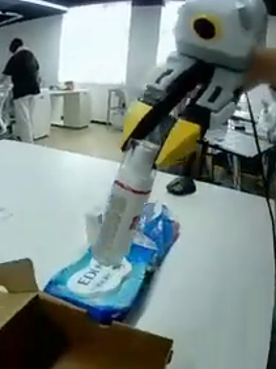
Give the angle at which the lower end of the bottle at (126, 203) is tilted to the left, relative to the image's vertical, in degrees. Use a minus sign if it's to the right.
19
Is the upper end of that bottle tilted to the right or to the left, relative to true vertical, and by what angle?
right by 15°
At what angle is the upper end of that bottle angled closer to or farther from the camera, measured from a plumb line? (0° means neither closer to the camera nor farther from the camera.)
farther by 16°
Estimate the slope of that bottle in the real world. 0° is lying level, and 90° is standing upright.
69°
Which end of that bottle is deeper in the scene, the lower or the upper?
lower
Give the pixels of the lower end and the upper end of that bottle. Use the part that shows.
(105, 264) and (147, 141)
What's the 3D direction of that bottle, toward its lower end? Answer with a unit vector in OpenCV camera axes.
[-0.33, 0.94, 0.10]
